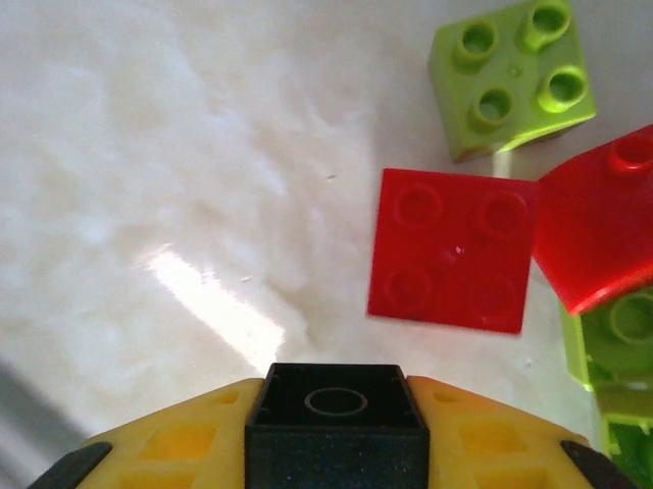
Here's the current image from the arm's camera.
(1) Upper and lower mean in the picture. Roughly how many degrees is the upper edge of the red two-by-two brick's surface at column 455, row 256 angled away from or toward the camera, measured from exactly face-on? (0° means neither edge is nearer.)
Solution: toward by 2 degrees
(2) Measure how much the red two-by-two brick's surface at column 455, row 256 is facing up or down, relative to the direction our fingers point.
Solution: up by 24 degrees
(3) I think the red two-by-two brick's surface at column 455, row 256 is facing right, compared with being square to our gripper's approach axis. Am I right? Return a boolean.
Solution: false
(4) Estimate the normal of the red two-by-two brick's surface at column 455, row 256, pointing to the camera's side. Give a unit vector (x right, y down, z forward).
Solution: (-0.18, 0.01, -0.98)
